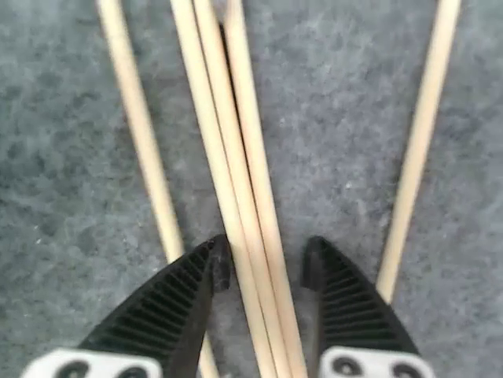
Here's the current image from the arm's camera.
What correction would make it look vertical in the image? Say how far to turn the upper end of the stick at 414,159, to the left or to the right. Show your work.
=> Ends: upper 450,0; lower 382,301
Result: Turn it 13° left
